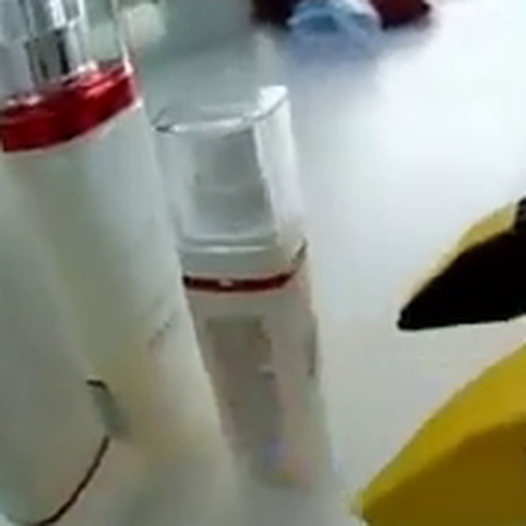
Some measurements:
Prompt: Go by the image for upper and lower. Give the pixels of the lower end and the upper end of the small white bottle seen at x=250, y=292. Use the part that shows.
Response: x=287, y=487 and x=217, y=98

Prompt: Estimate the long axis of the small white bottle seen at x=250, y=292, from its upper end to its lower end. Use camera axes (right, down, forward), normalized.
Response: [0.15, 0.89, 0.44]

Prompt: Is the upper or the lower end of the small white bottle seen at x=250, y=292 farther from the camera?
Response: The lower end.

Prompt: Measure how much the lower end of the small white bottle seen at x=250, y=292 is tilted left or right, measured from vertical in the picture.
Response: 10 degrees right.

